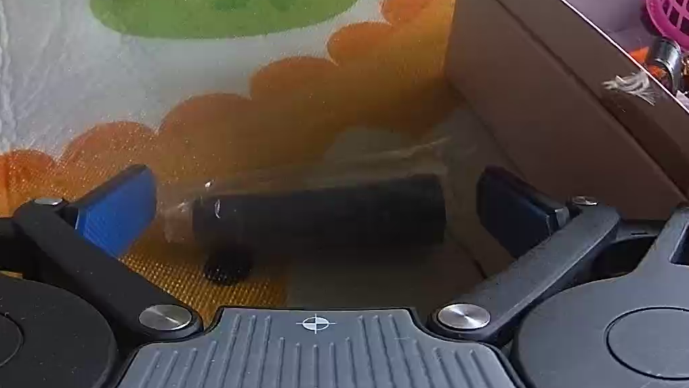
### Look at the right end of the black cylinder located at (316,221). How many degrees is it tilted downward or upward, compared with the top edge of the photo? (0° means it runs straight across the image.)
Up by 6°

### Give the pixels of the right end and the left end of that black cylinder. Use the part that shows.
(445,204) and (187,230)

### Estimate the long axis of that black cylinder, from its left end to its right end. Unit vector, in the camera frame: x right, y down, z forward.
x=0.99, y=-0.11, z=0.03

